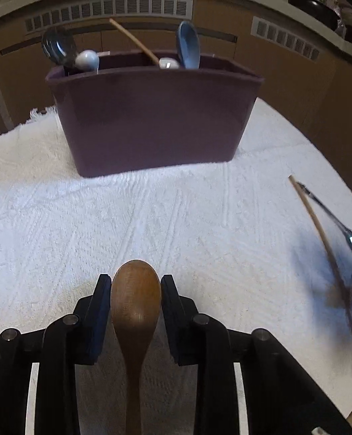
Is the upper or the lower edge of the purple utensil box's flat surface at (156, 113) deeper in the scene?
the lower edge
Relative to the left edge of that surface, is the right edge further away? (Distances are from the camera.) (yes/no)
yes
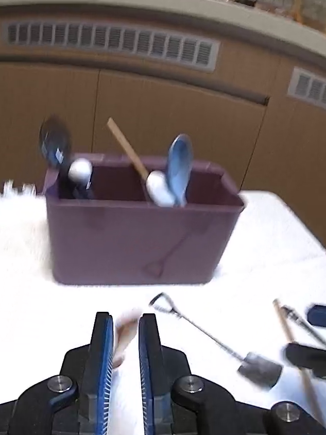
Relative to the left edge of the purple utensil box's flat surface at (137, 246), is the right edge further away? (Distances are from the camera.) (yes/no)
yes
